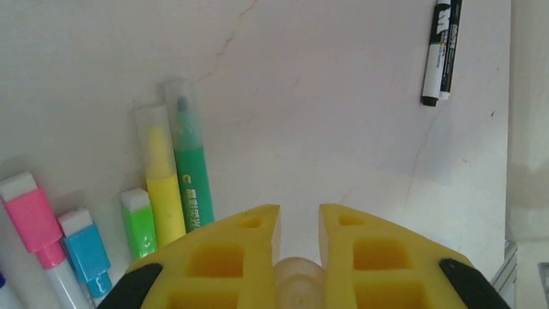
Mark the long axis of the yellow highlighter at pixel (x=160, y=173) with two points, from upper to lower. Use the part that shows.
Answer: (x=149, y=106) and (x=172, y=243)
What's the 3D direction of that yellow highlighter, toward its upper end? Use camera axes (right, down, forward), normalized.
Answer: x=-0.17, y=-0.97, z=-0.16
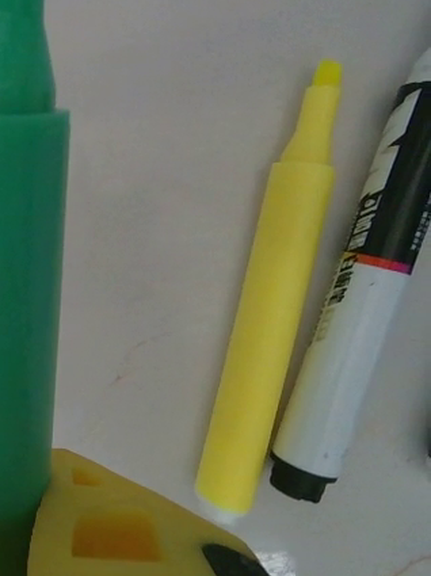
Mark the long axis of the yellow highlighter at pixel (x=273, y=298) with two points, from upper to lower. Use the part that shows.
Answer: (x=331, y=61) and (x=217, y=517)
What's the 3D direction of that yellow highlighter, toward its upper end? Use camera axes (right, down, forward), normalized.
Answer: x=0.21, y=-0.98, z=-0.03
